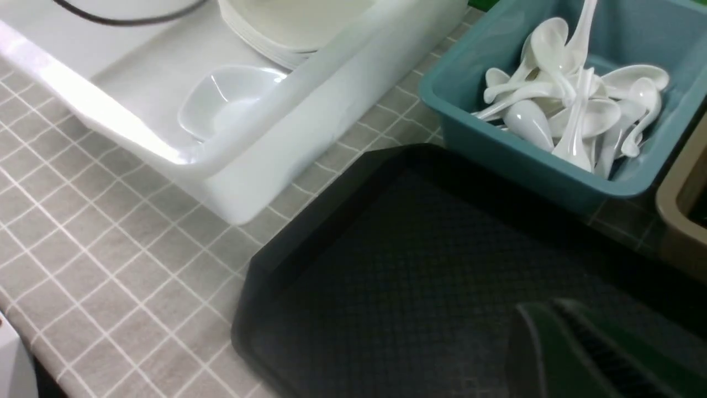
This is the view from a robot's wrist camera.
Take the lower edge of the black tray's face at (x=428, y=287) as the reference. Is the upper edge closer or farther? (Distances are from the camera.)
farther
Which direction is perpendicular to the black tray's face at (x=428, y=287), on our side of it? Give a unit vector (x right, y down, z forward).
[-0.06, -0.59, -0.80]
